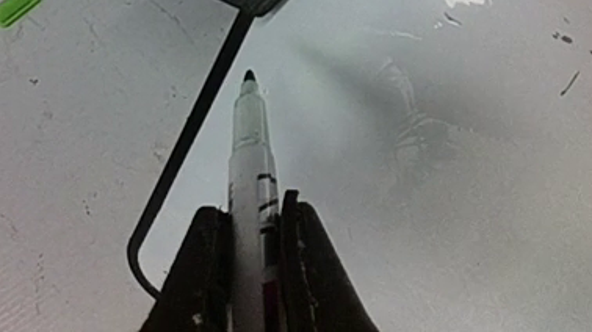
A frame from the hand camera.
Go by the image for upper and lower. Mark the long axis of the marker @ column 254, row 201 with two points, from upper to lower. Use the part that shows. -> column 249, row 71 and column 259, row 331
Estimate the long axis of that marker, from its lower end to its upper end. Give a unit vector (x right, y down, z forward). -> x=-0.09, y=-0.58, z=0.81
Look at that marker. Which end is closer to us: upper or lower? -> Lower.
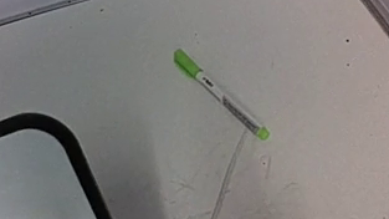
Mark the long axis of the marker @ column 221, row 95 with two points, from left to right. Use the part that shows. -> column 174, row 53 and column 267, row 138
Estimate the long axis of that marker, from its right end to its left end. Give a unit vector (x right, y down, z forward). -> x=-0.58, y=-0.58, z=0.57
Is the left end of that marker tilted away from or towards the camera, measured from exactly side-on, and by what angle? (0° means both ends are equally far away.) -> 34 degrees away.
